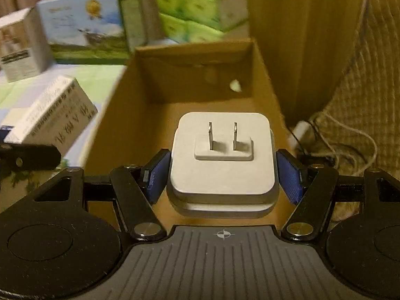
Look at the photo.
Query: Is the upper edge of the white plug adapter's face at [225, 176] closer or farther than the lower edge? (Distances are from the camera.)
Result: farther
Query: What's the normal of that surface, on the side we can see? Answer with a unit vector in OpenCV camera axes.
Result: x=-0.08, y=-0.55, z=-0.83
